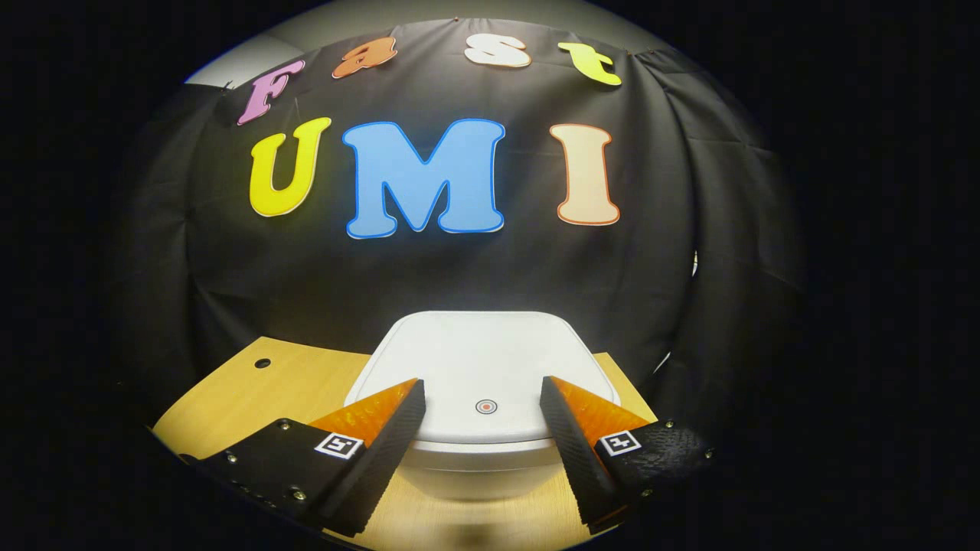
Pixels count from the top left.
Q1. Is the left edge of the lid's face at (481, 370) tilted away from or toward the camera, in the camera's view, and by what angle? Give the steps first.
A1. Normal (right, down, forward): x=0.02, y=-0.95, z=-0.30
Result: 0 degrees

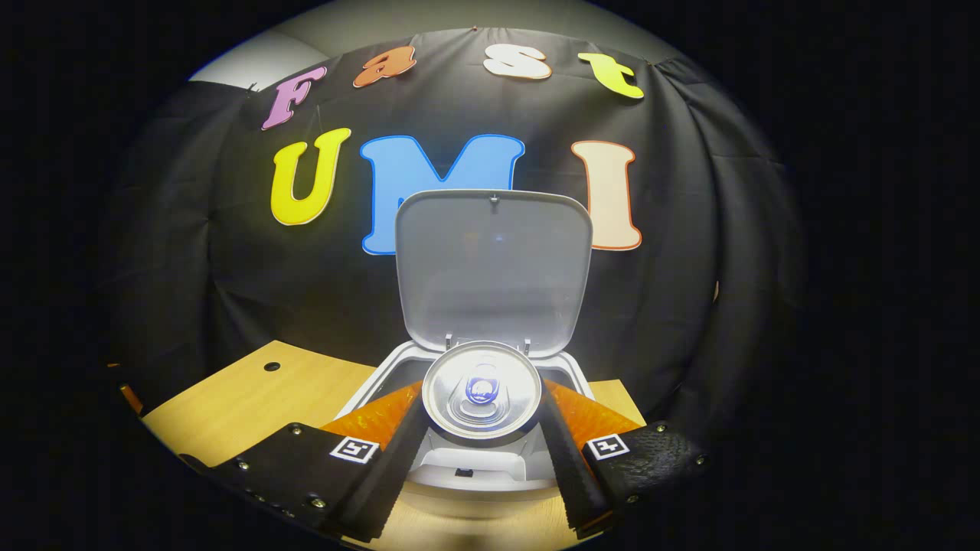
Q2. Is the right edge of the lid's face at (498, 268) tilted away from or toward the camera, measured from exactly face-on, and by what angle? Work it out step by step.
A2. Normal (right, down, forward): x=0.00, y=0.38, z=-0.92
Result: Away from the camera by 2 degrees

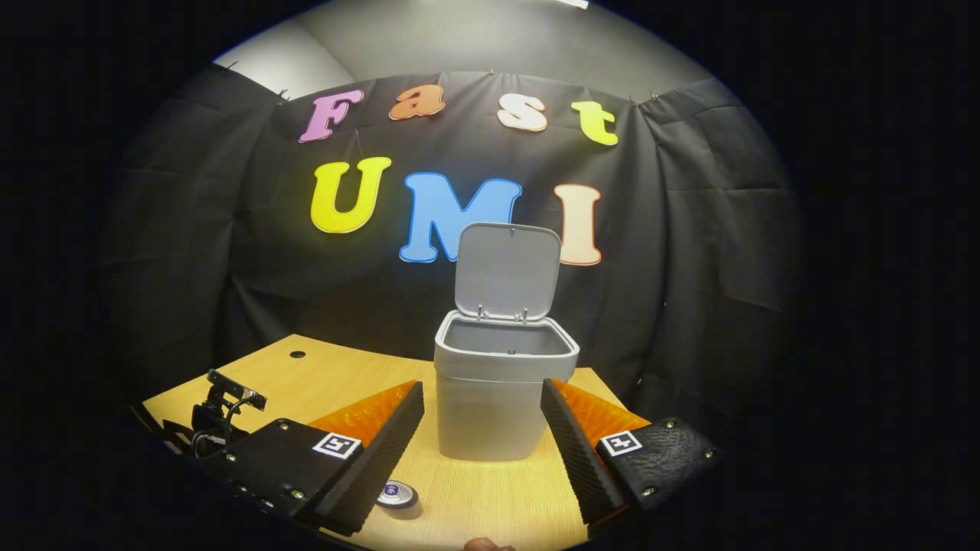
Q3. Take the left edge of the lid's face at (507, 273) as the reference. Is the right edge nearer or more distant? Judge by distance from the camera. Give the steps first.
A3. Normal (right, down, forward): x=0.08, y=0.28, z=-0.96
Result: More distant

